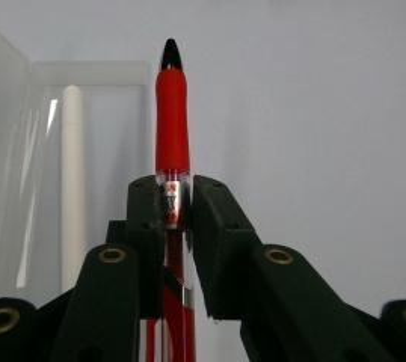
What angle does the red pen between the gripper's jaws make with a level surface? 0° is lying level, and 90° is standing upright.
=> 8°
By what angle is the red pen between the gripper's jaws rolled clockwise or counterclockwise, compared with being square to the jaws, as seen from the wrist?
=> 1° counterclockwise
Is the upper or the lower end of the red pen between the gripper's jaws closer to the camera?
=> the lower end
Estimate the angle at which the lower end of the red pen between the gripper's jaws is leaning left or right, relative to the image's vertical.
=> 2° right
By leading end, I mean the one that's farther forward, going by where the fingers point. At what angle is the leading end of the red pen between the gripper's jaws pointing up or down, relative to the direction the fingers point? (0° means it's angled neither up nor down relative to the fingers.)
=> 59° up
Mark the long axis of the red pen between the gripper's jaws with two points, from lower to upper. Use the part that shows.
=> 181,361 and 169,39
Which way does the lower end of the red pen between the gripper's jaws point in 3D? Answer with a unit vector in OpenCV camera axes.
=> (0.06, 0.97, -0.23)
